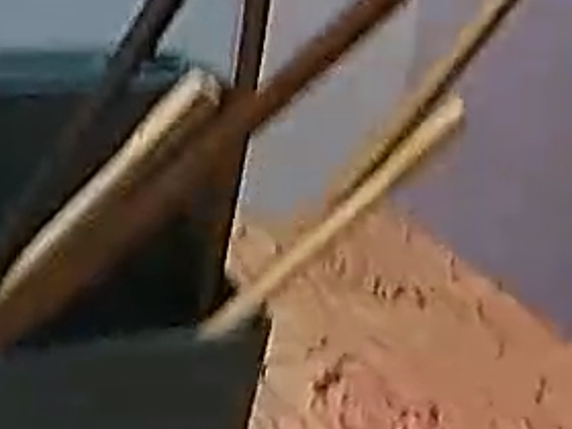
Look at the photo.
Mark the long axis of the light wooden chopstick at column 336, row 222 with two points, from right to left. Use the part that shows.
column 462, row 103 and column 205, row 339

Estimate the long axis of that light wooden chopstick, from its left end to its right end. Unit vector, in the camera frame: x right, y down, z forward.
[0.73, -0.65, -0.22]

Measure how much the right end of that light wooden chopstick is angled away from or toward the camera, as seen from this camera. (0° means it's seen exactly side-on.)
11° toward

